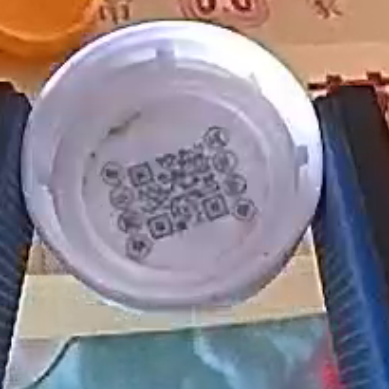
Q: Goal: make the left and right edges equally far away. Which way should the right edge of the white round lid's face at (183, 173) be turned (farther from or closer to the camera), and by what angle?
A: 0°.
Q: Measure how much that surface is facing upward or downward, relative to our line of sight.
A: 0°.
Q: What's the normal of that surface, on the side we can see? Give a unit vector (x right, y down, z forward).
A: (0.01, 0.02, -1.00)
